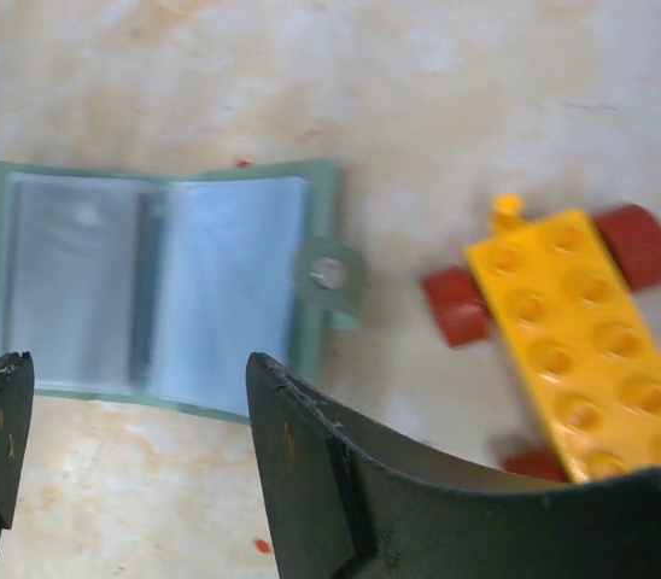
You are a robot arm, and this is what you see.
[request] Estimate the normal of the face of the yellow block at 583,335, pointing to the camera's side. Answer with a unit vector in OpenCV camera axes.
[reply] (-0.13, -0.08, -0.99)
